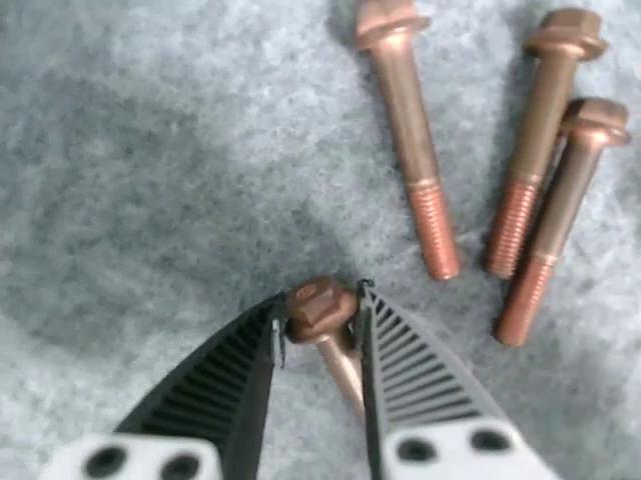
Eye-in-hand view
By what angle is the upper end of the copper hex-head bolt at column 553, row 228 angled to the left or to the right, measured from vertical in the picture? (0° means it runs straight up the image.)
Right by 22 deg.

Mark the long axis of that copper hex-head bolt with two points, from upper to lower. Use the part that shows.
column 604, row 99 and column 507, row 345

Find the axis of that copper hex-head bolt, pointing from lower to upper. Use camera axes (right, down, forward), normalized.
(0.33, -0.94, -0.09)

